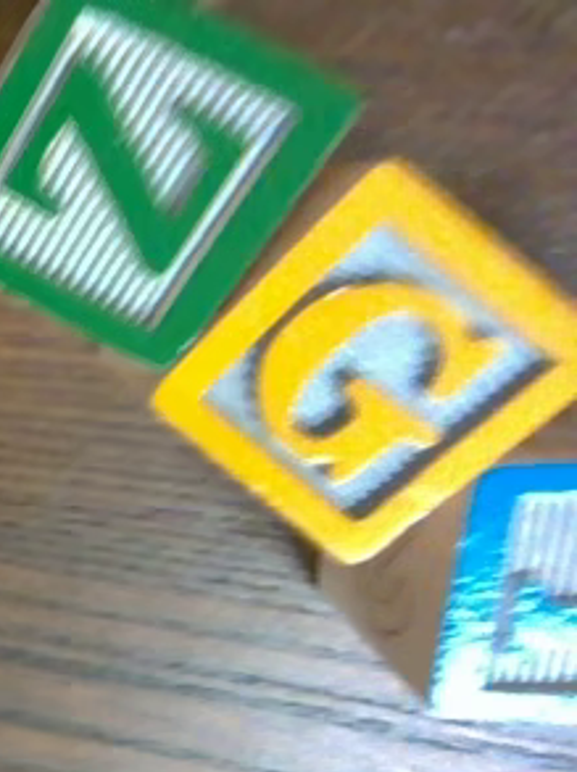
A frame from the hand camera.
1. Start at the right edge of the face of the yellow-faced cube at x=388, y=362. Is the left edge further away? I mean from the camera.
no
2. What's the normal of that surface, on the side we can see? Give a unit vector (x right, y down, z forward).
(0.35, 0.24, -0.91)
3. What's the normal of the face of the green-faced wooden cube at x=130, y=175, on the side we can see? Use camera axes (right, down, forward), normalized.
(0.34, 0.23, -0.91)
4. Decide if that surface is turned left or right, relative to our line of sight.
right
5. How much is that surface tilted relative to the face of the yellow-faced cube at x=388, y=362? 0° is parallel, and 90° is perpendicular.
1 deg
